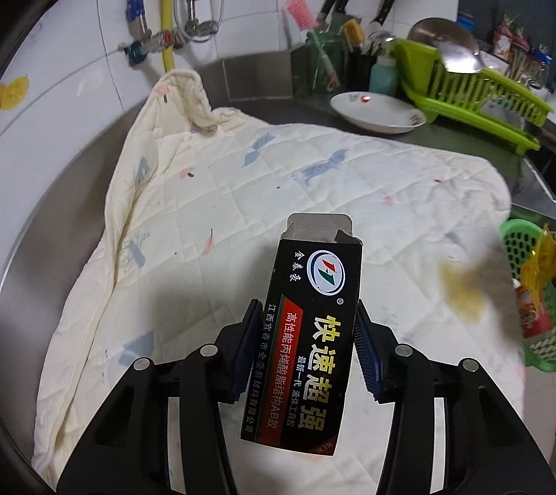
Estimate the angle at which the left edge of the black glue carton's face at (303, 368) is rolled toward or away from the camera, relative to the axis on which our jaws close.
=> Away from the camera by 4°
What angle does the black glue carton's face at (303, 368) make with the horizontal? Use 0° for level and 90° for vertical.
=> 3°
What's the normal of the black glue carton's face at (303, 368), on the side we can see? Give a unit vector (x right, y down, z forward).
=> (-0.16, -0.58, -0.80)
